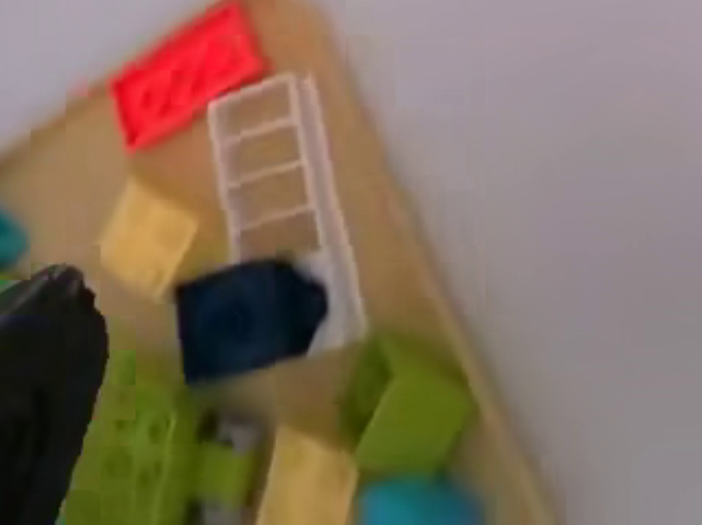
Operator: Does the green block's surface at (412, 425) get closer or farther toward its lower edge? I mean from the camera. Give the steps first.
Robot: Normal (right, down, forward): x=0.14, y=0.33, z=-0.93
Result: Farther
